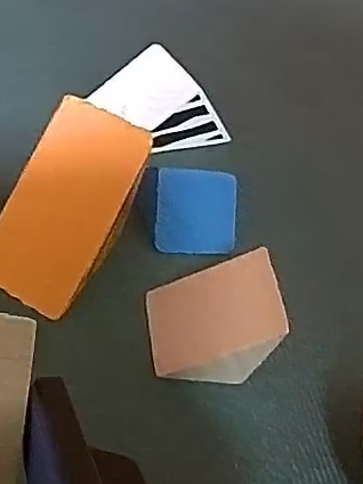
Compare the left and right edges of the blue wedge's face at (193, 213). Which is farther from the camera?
The right edge
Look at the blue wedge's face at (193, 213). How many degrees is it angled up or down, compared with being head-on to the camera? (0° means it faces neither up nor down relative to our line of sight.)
Up by 5°
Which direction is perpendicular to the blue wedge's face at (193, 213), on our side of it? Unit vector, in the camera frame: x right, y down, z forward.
[0.44, -0.04, -0.90]
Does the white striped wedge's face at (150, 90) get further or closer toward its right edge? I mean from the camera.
Closer
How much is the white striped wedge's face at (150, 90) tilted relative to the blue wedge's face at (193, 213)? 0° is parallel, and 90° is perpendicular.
45°
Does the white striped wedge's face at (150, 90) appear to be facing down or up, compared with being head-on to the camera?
Up
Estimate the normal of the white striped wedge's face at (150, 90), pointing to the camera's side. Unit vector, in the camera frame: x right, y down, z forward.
[-0.28, -0.31, -0.91]
